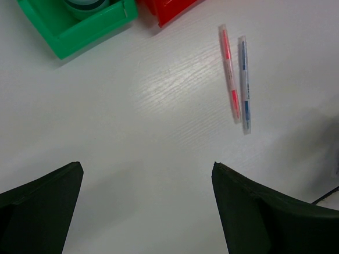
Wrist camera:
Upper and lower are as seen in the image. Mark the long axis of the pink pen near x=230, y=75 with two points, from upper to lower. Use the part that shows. x=221, y=25 and x=238, y=122
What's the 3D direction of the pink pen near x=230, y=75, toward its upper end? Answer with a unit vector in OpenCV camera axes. (-0.20, -0.98, -0.08)
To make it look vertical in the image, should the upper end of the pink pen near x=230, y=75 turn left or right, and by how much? Turn it right by 10 deg.
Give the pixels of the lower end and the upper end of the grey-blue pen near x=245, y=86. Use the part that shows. x=246, y=133 and x=243, y=36
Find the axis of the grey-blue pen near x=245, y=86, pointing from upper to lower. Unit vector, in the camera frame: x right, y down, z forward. (0.06, 1.00, 0.04)
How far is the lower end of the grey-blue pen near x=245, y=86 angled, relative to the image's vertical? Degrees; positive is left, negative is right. -2
